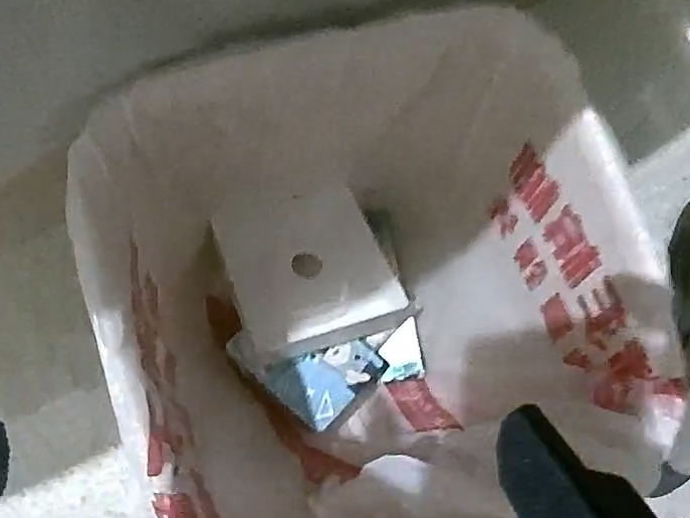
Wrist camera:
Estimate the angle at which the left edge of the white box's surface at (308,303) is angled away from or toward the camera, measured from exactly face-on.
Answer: toward by 11°
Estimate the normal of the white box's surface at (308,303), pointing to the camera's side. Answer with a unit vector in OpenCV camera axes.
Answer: x=0.25, y=-0.18, z=-0.95
